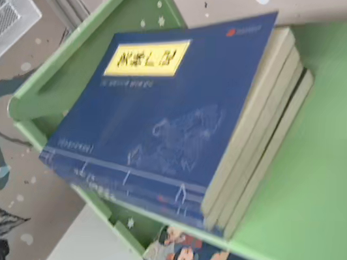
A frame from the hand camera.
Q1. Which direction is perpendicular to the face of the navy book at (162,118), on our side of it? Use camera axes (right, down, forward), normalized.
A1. (-0.58, -0.52, -0.62)

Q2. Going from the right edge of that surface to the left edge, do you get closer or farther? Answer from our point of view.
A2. Farther.

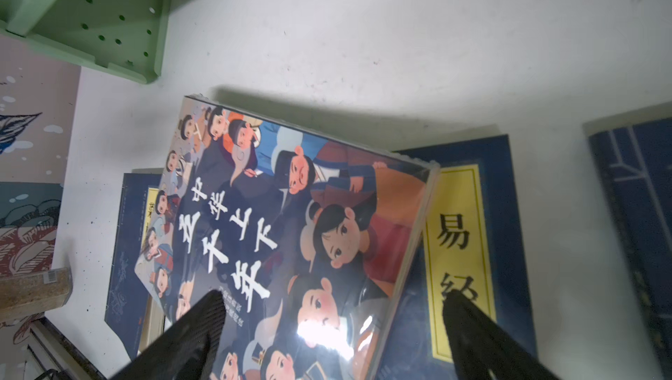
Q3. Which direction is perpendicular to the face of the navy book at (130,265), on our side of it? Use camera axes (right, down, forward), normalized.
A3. (-0.54, -0.05, -0.84)

